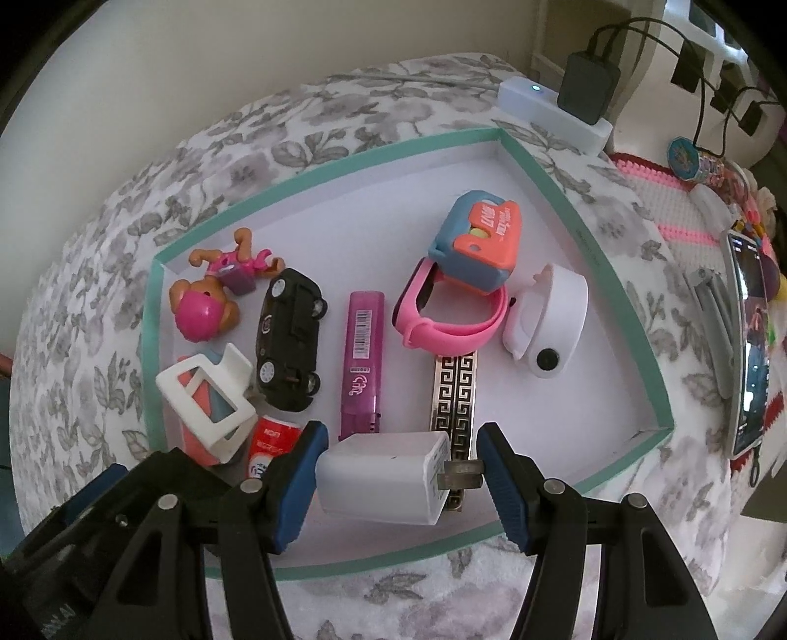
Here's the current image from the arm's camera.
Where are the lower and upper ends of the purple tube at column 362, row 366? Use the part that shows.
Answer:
column 359, row 441 and column 367, row 290
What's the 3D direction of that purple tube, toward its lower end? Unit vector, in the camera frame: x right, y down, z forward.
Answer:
[-0.03, 0.94, -0.35]
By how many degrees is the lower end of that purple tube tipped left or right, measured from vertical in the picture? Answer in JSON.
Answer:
{"direction": "left", "degrees": 3}
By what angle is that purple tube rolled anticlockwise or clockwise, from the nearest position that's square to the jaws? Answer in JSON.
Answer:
{"direction": "clockwise", "degrees": 2}
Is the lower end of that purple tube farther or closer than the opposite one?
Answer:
closer
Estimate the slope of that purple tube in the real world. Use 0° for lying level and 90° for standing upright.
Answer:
1°
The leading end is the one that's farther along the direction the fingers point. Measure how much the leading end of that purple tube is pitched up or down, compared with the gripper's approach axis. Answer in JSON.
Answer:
{"direction": "up", "degrees": 60}
